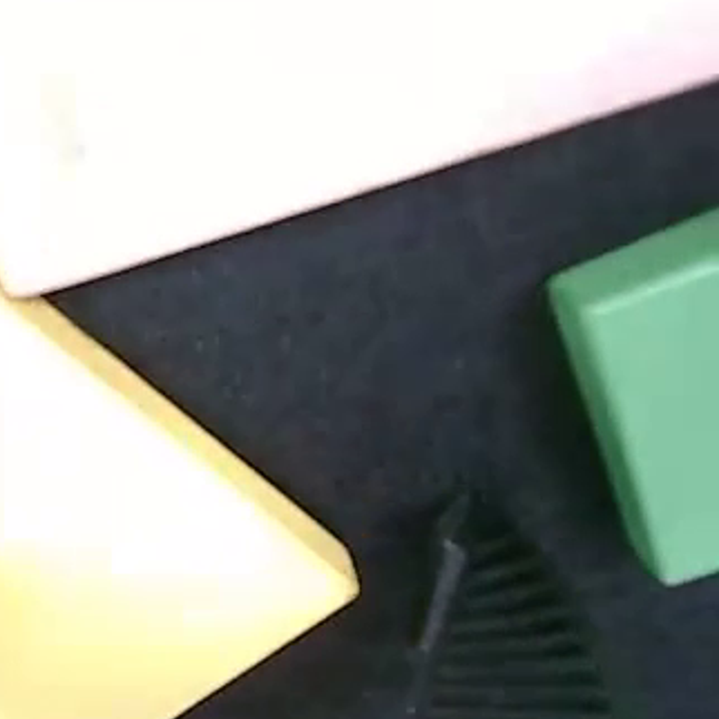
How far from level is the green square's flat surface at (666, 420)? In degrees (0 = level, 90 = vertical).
3°
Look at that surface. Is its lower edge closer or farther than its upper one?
farther
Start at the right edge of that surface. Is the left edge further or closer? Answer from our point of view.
closer
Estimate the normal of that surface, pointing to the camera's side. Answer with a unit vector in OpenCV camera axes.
x=0.19, y=0.44, z=-0.88
